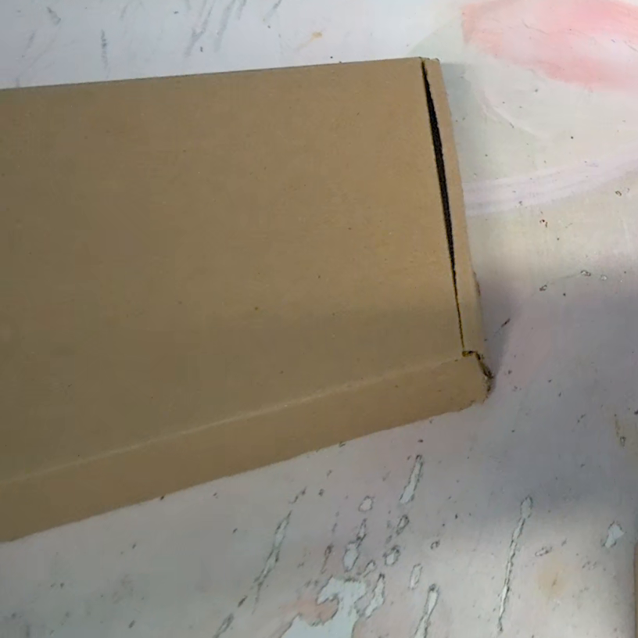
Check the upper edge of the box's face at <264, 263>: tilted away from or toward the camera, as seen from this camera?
away from the camera
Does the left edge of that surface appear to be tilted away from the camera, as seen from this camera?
yes
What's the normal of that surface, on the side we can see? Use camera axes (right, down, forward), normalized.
[-0.33, -0.34, -0.88]
